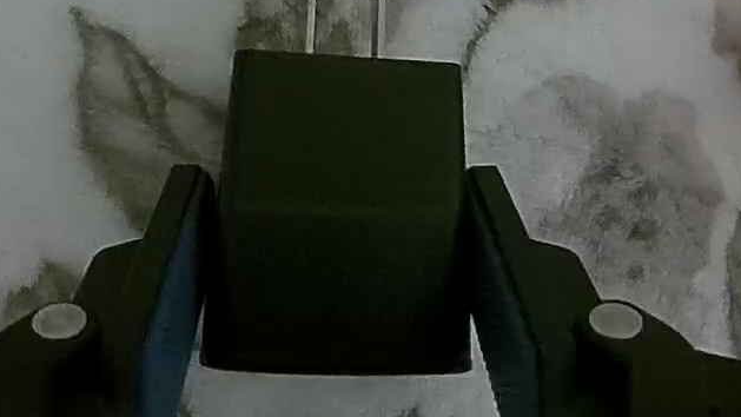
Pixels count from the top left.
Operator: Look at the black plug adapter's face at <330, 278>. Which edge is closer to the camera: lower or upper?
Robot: upper
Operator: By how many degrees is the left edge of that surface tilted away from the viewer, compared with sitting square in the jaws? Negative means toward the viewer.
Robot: -3
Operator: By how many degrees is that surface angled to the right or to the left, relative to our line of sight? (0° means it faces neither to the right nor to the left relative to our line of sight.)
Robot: right by 4 degrees
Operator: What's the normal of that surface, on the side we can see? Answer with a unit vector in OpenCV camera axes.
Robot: (0.12, 0.19, -0.97)
